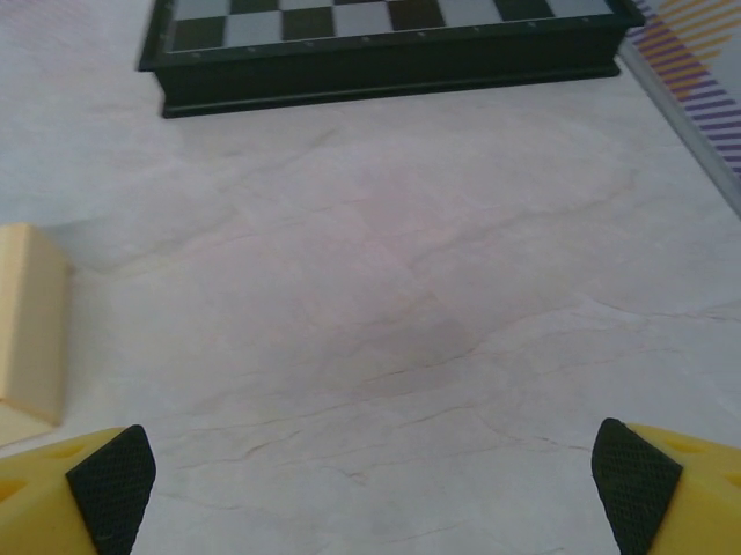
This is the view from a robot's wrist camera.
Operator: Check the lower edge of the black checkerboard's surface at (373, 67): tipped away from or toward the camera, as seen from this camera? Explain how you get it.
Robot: Normal (right, down, forward): (0.12, 0.80, -0.59)
Result: away
